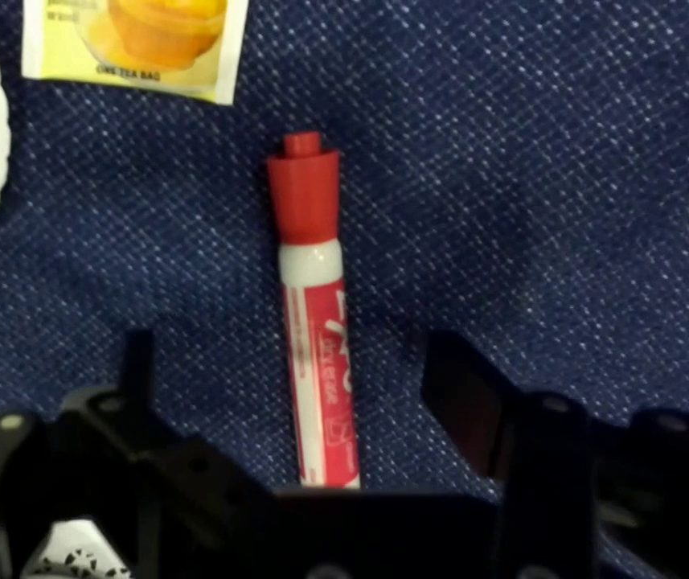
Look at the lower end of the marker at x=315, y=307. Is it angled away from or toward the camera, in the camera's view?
away
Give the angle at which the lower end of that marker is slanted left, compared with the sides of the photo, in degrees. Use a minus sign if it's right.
-5
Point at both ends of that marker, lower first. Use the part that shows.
x=331, y=487 and x=299, y=132
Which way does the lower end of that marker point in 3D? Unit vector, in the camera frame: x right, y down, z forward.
x=0.07, y=0.94, z=0.32
